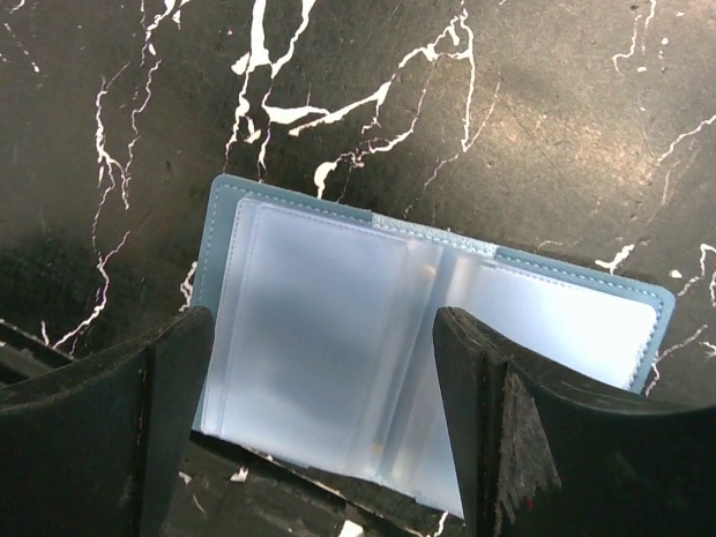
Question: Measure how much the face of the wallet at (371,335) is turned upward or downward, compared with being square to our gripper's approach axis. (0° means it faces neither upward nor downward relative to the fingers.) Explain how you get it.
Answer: Normal (right, down, forward): (-0.13, 0.23, -0.97)
Fingers: (-0.03, -0.78, 0.63)
Result: 37° up

